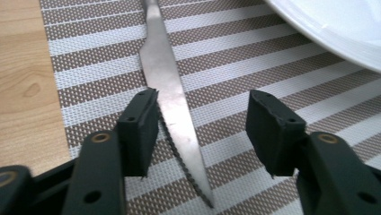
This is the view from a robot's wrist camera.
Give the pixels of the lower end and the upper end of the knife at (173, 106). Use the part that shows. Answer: (206, 209) and (141, 0)
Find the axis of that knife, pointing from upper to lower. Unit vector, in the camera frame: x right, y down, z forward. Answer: [0.31, 0.91, -0.29]
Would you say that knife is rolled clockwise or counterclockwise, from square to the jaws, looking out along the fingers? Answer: CCW
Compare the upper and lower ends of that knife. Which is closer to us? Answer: Lower
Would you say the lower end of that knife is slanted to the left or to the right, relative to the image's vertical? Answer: Right
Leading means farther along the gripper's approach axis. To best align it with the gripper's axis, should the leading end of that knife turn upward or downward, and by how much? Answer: Turn it 54° down
